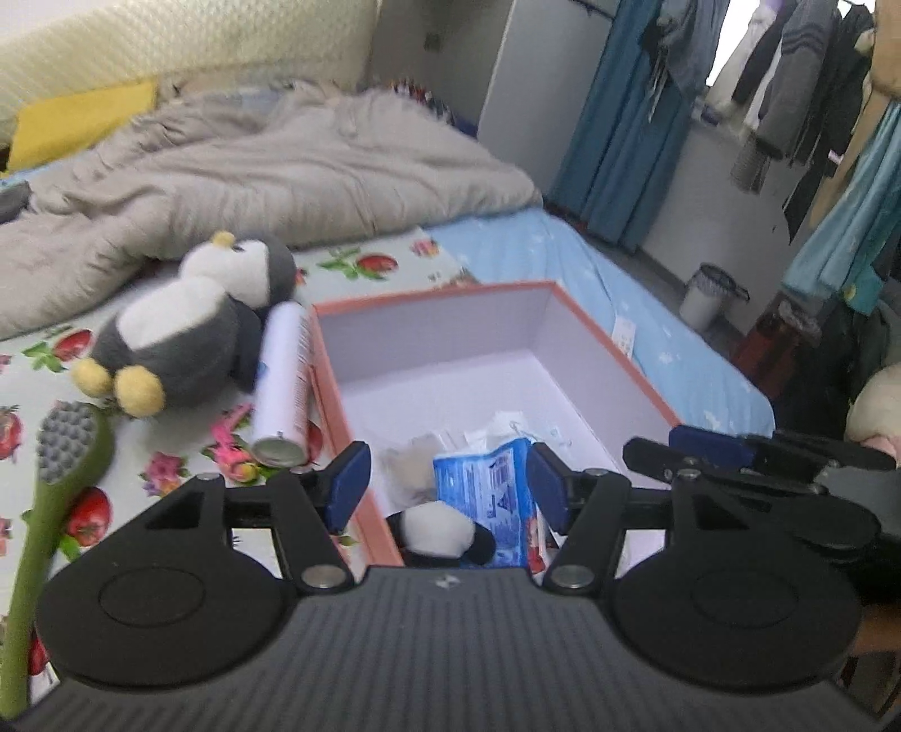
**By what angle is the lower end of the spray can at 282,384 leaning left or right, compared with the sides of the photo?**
3 degrees left

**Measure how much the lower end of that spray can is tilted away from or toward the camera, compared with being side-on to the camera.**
42 degrees toward the camera

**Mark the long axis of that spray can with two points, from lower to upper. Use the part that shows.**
280,467 and 288,300

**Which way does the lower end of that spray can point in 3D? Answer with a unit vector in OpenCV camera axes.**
[0.22, 0.74, -0.64]

